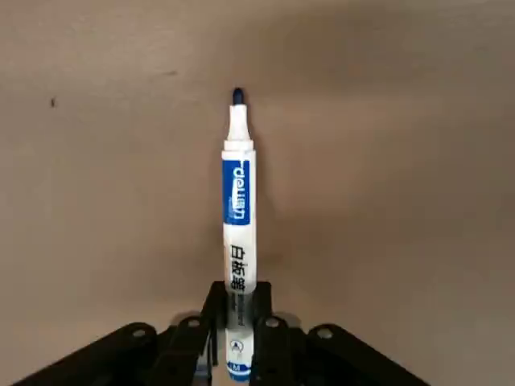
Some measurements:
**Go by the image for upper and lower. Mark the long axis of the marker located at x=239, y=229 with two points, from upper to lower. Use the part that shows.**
x=238, y=88 and x=240, y=381

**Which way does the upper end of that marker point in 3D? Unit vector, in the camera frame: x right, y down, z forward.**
(0.00, -0.99, -0.13)

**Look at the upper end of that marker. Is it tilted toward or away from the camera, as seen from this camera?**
toward the camera

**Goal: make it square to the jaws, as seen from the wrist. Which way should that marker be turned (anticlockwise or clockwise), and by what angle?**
turn it anticlockwise by 1 degree

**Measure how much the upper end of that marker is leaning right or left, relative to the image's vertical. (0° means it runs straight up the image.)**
0 degrees

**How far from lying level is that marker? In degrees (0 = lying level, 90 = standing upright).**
15 degrees

